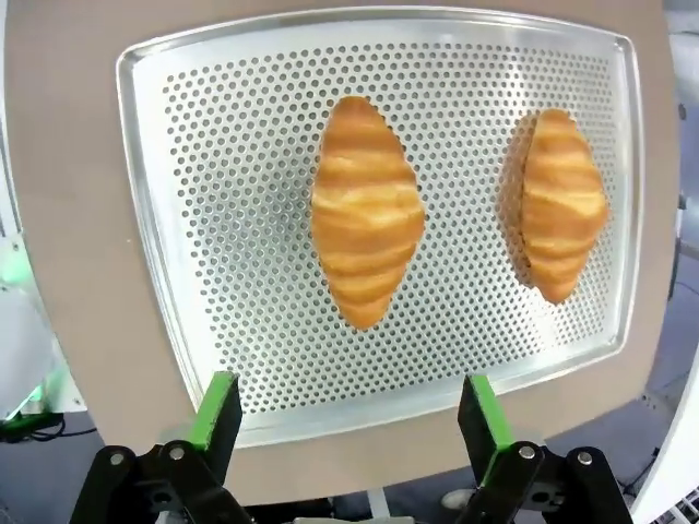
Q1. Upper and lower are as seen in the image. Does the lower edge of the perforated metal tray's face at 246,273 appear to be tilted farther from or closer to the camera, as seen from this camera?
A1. farther from the camera

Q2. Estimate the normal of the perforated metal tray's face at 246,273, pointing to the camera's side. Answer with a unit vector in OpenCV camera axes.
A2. [0.15, 0.28, -0.95]

